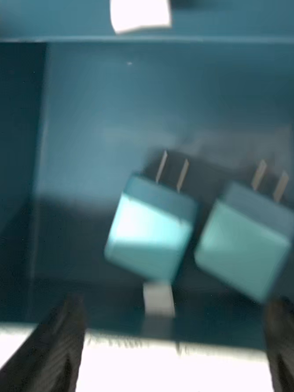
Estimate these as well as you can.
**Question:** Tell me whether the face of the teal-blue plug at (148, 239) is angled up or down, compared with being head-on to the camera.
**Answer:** down

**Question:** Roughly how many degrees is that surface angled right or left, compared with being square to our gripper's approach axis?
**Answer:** 2° left

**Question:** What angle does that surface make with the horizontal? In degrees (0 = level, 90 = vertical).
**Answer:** 12°

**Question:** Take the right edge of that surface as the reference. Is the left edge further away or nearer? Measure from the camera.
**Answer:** further away

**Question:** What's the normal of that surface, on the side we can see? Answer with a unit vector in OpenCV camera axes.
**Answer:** x=-0.16, y=0.17, z=-0.97

